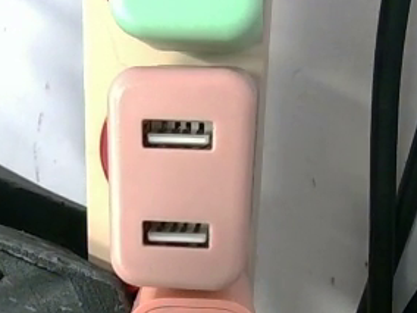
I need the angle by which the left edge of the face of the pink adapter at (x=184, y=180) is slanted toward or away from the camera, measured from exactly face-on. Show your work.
Normal (right, down, forward): x=-0.05, y=0.10, z=-0.99
Result: Away from the camera by 5°
